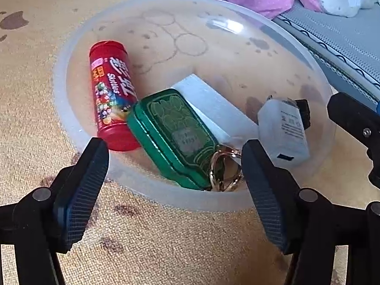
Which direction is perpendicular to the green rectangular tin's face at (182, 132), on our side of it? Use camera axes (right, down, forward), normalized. (0.63, -0.48, -0.61)
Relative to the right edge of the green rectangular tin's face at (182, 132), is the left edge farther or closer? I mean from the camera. Closer
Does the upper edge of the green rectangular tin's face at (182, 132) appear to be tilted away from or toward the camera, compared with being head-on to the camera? Away from the camera
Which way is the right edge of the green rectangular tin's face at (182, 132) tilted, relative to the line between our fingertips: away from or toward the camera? Away from the camera
